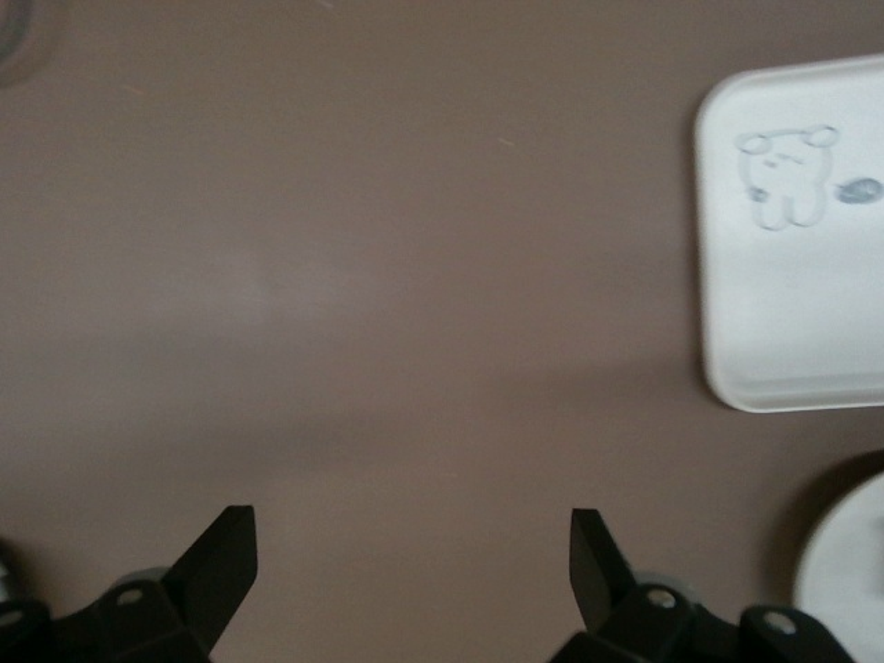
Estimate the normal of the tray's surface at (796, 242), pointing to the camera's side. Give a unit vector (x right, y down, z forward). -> x=-0.12, y=0.11, z=-0.99
